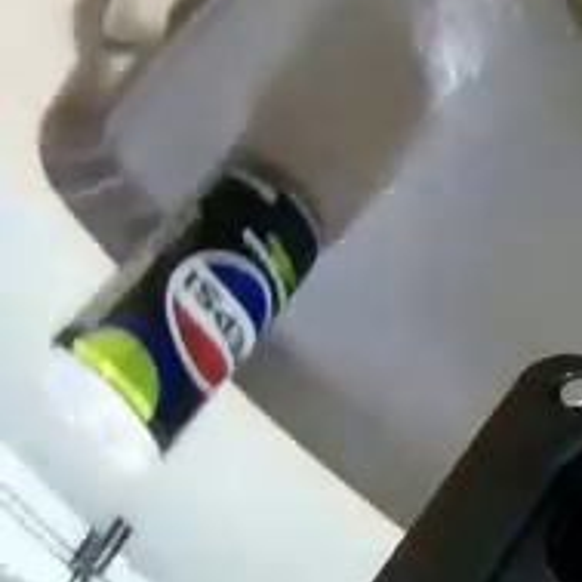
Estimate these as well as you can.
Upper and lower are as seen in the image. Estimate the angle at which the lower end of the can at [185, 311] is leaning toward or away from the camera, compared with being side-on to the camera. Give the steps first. Ends: lower [84, 432]; upper [293, 191]
Axis, upper to lower (right, down, forward): (-0.56, 0.65, -0.52)
Result: toward by 27 deg
